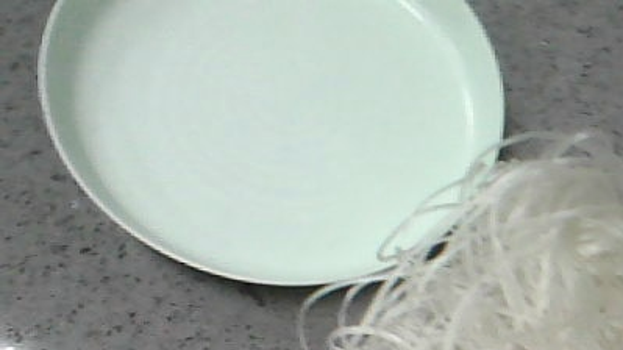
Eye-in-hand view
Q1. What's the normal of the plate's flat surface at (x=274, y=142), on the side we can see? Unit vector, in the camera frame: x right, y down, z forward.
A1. x=0.05, y=-0.51, z=-0.86

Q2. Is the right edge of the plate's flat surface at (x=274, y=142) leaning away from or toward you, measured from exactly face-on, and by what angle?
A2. 1 deg away from me

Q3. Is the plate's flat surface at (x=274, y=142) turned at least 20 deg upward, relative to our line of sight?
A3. yes

